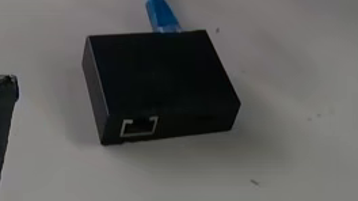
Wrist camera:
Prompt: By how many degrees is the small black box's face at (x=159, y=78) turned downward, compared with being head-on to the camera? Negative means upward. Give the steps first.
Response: Normal (right, down, forward): x=0.28, y=-0.59, z=-0.76
Result: -40

